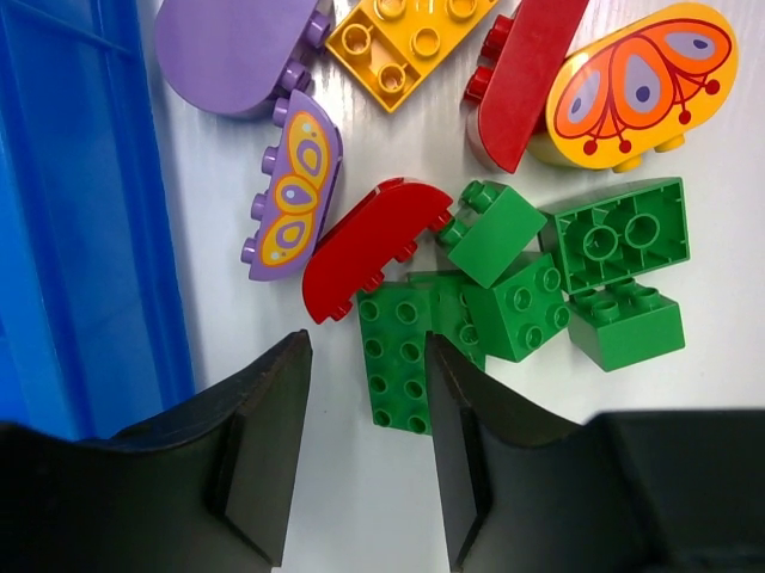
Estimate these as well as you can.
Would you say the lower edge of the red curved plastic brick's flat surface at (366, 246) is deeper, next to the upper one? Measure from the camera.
yep
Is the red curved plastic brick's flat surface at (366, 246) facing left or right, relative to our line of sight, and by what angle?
0°
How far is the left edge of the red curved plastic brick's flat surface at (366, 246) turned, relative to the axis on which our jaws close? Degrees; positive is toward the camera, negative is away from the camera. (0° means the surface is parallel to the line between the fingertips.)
2
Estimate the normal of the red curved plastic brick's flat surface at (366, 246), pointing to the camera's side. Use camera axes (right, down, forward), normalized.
[0.04, 0.30, -0.95]
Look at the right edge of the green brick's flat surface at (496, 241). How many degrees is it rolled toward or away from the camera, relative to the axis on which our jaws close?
3° away from the camera
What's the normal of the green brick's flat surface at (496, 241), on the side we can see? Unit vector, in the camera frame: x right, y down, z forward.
[0.04, 0.28, -0.96]
